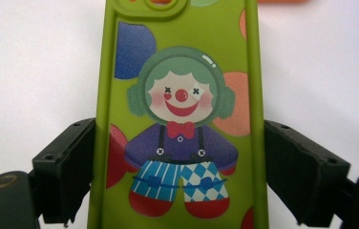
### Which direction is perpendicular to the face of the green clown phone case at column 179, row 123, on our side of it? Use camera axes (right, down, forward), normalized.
[0.09, -0.18, -0.98]

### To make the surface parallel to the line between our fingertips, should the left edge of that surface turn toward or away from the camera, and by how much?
Turn it toward the camera by 1°

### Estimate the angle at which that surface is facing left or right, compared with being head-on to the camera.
Right by 5°

